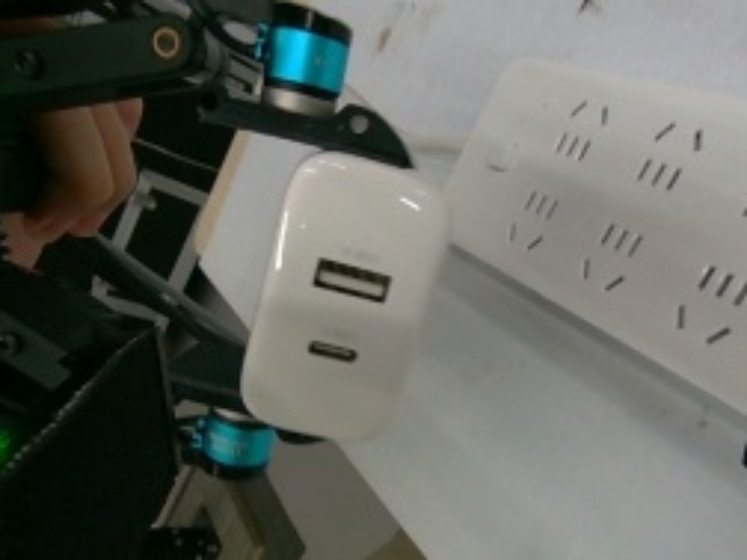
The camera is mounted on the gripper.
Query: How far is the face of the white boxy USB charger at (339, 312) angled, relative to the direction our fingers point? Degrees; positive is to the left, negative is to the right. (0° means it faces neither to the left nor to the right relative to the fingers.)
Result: -2
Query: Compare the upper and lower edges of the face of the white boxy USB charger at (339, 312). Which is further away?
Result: the lower edge
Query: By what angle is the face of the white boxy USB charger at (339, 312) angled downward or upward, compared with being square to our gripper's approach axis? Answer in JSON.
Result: {"direction": "down", "degrees": 1}
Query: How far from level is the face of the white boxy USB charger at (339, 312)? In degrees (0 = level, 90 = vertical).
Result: 59 degrees
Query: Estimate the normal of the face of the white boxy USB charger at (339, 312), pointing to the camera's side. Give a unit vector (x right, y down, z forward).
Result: (0.00, 0.21, -0.98)
